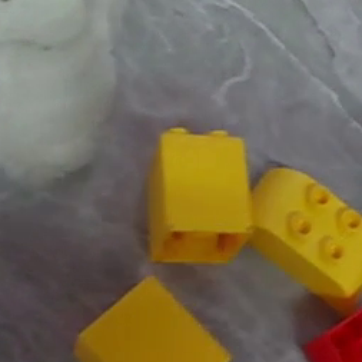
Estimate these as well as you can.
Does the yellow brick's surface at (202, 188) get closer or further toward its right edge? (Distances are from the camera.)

Further.

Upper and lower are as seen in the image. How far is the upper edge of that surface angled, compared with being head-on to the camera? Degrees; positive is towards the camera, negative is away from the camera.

-27

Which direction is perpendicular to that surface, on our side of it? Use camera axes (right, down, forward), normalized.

[0.22, -0.44, -0.87]

